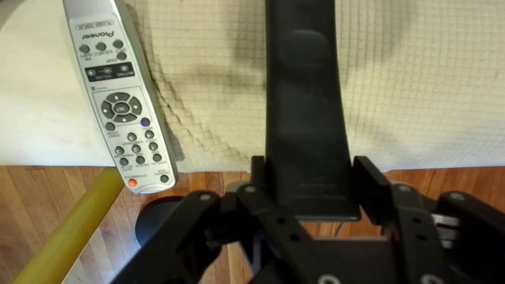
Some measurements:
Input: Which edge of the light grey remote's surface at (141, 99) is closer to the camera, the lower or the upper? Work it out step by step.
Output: Normal (right, down, forward): x=0.03, y=0.43, z=-0.90
Result: upper
